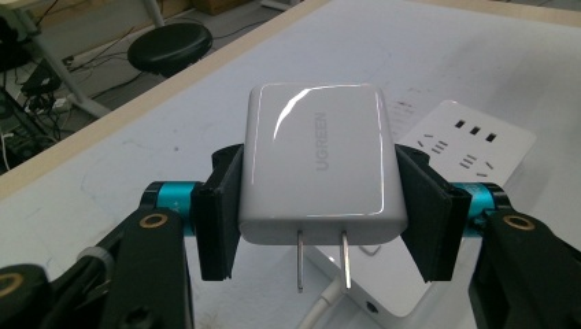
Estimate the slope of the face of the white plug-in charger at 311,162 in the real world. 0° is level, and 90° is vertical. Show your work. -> Normal (right, down, forward): [-0.01, -0.52, -0.85]
Up: [-0.08, -0.68, -0.73]
Result: 12°
